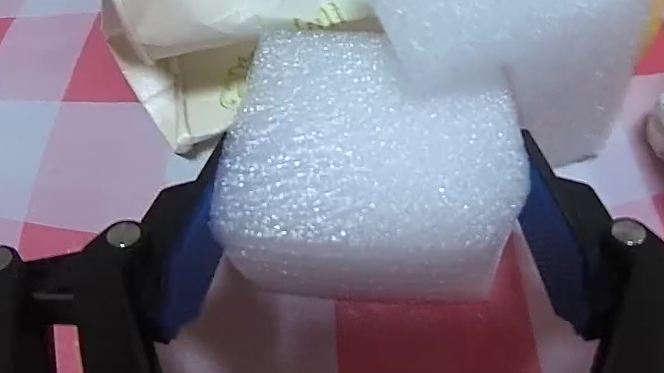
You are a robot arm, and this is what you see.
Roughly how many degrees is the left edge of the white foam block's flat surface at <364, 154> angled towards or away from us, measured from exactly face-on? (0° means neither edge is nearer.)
2° away
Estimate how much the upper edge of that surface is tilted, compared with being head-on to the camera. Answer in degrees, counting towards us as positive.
-28
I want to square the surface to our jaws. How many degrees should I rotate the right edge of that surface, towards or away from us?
turn it 1° away from us
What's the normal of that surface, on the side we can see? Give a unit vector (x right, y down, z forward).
x=-0.08, y=-0.41, z=-0.91
